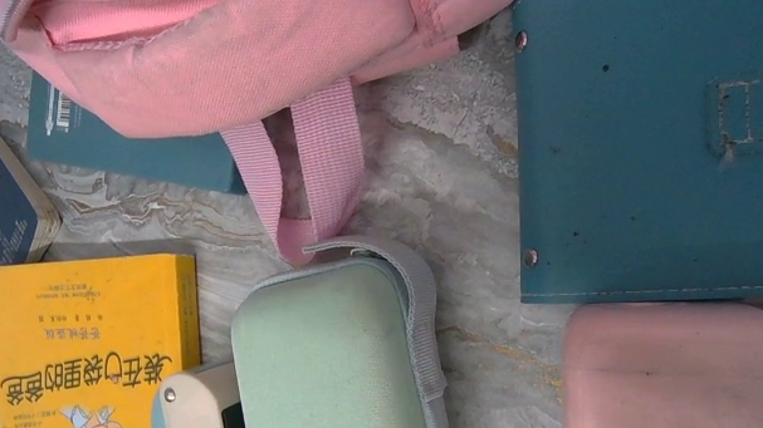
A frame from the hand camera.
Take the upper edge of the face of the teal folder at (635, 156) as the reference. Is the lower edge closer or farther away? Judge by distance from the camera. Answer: Closer
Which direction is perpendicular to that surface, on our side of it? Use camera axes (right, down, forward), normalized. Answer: x=-0.38, y=-0.11, z=-0.92
